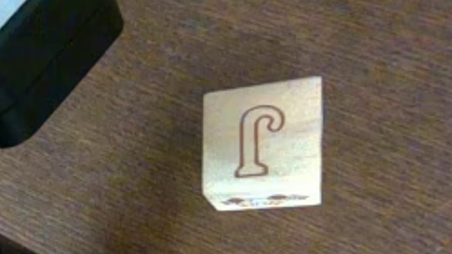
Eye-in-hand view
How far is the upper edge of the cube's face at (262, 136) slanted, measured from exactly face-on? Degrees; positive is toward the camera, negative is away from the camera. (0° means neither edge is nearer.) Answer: -16
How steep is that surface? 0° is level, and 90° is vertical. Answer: 1 deg
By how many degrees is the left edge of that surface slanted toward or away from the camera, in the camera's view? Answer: 5 deg away
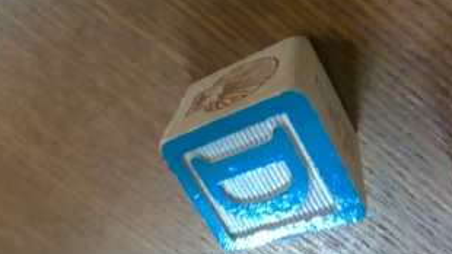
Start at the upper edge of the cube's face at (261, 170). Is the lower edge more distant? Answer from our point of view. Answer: Yes
